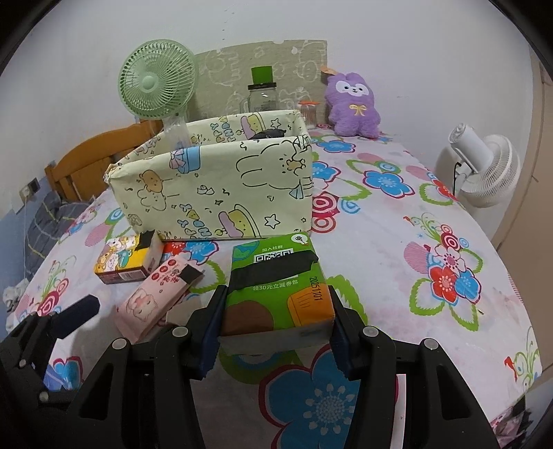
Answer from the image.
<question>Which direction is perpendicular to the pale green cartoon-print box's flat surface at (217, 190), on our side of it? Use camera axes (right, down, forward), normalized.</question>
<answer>(-0.02, 0.66, -0.76)</answer>
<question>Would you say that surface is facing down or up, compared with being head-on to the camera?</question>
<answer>down</answer>
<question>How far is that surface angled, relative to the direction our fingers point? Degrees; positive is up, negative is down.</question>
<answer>-29</answer>
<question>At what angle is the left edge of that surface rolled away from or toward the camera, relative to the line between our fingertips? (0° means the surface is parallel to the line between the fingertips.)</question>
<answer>away from the camera by 1°</answer>
